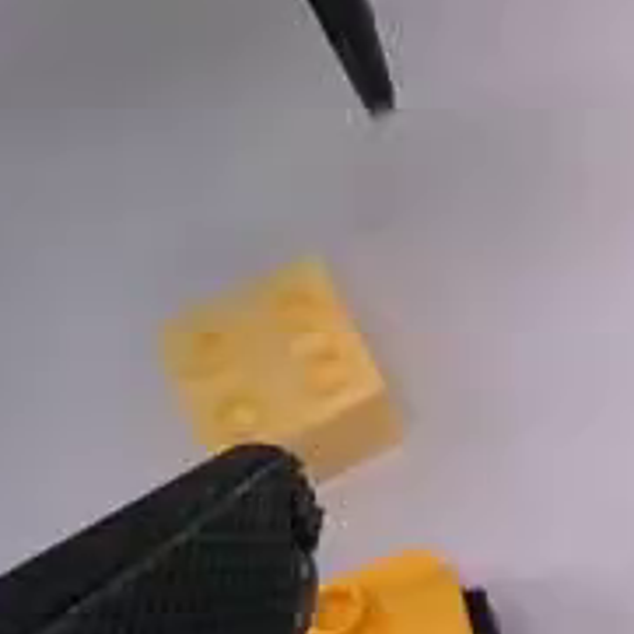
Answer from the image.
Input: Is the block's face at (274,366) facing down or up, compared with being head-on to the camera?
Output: up
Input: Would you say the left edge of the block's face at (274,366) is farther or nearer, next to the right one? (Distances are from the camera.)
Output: farther
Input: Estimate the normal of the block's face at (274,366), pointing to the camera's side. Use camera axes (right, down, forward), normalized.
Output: (-0.30, -0.53, -0.79)
